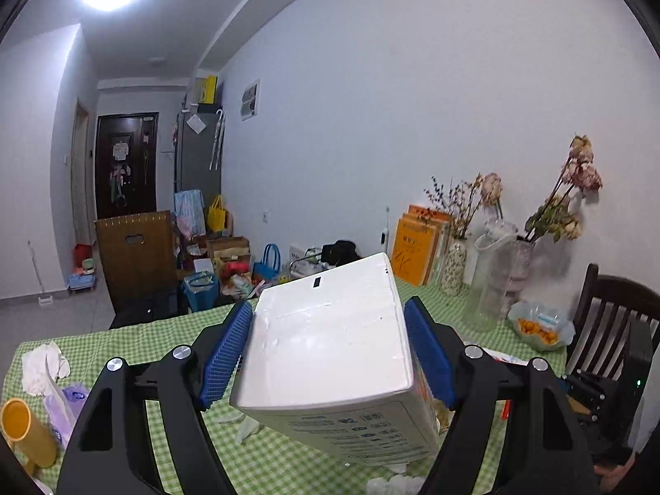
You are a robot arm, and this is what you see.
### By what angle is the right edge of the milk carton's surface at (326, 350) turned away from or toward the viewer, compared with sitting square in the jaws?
23 degrees toward the viewer

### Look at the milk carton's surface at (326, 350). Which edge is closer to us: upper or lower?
the lower edge

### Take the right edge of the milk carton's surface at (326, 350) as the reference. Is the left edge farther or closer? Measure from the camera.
farther

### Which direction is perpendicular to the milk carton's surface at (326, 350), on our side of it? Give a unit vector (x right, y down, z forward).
(-0.37, -0.79, -0.49)

